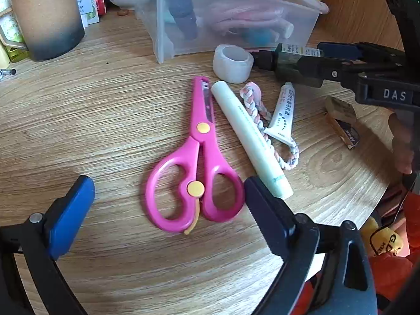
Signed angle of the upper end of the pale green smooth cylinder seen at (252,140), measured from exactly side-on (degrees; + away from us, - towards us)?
22
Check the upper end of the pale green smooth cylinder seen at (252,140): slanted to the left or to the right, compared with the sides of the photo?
left
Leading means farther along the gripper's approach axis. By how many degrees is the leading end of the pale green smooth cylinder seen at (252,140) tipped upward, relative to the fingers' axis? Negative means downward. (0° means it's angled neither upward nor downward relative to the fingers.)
38
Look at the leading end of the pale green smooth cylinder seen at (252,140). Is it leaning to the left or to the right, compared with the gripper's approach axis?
left
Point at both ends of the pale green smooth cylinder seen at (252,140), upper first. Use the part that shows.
(214,83) and (284,200)
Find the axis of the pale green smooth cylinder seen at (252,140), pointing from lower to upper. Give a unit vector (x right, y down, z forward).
(-0.40, -0.84, 0.36)
